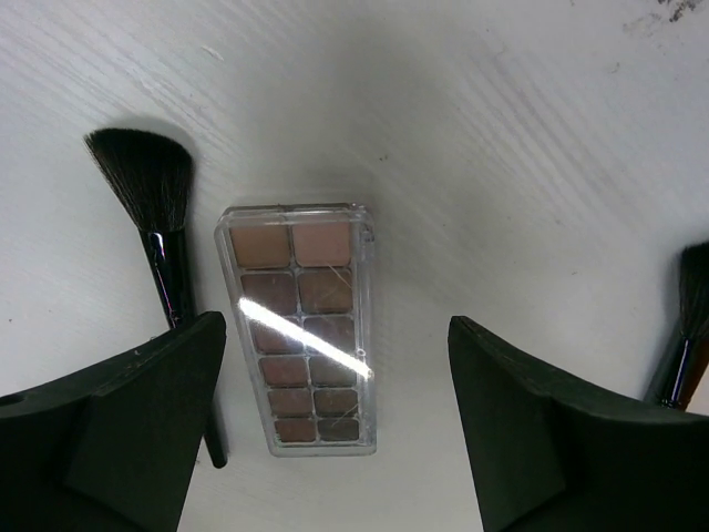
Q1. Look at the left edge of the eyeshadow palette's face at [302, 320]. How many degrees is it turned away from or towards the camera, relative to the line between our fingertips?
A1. towards the camera by 1 deg

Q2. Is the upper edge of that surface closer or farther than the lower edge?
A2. closer

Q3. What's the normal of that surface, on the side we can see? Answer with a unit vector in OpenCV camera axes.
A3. (0.02, 0.55, -0.83)

